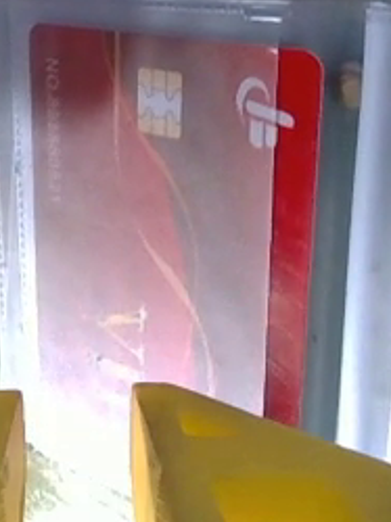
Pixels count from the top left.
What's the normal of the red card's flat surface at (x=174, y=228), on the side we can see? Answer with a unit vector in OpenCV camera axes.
[-0.51, 0.34, -0.79]

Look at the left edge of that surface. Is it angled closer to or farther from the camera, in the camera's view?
farther

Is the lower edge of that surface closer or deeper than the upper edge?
deeper

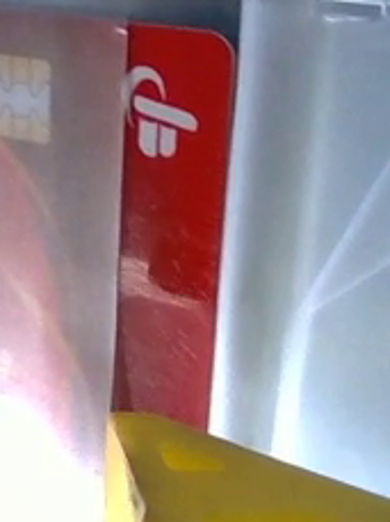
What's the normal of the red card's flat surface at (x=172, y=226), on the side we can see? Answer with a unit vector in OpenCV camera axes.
[-0.37, 0.38, -0.85]

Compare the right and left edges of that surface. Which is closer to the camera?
right

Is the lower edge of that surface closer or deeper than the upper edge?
deeper

